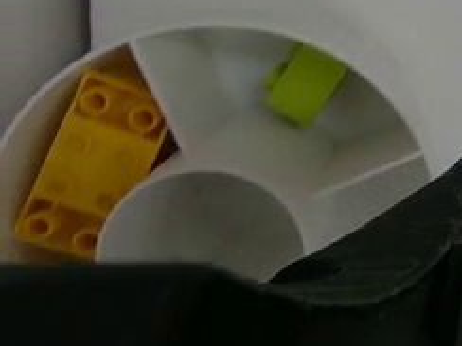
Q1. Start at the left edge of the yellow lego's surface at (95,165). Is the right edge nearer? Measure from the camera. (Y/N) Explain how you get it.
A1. Normal (right, down, forward): [-0.18, 0.19, -0.96]
Result: Y

